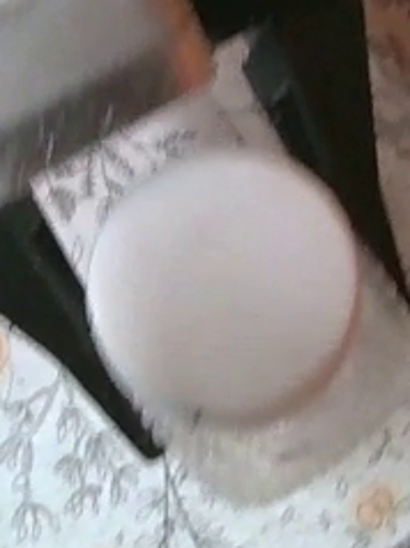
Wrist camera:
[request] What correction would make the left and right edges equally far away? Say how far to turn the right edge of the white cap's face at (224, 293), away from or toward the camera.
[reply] turn it away from the camera by 1 degree
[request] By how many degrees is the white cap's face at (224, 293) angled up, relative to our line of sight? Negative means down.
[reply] 7
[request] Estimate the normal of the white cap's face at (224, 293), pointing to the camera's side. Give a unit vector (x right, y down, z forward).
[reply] [-0.04, -0.14, -0.99]
